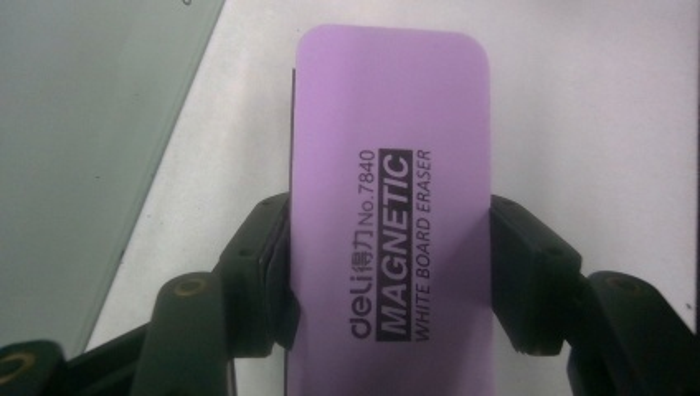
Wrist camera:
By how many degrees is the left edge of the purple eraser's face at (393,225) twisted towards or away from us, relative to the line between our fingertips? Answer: towards us by 5 deg
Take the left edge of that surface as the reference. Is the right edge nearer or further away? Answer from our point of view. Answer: further away
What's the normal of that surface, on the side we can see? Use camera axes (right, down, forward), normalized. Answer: (0.08, -0.12, -0.99)
